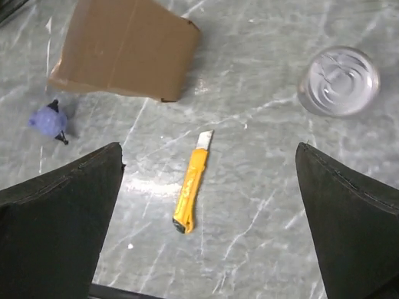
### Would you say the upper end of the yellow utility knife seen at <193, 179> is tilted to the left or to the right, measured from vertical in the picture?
Right

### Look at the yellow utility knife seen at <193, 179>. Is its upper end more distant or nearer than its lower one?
Nearer

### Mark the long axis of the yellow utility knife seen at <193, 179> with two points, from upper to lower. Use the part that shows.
<206, 129> and <178, 232>

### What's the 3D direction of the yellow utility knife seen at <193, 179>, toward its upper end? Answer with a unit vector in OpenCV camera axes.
(0.26, -0.96, -0.10)

